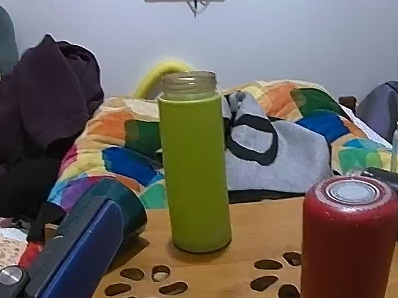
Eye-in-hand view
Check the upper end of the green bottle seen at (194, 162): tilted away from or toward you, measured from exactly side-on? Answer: Toward
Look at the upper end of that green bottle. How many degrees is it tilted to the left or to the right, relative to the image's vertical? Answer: Left by 4°
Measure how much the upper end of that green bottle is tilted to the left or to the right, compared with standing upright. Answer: Right by 1°
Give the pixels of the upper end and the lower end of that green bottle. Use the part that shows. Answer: (190, 70) and (203, 254)
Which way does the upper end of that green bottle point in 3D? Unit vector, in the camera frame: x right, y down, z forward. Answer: [-0.05, -0.95, -0.32]
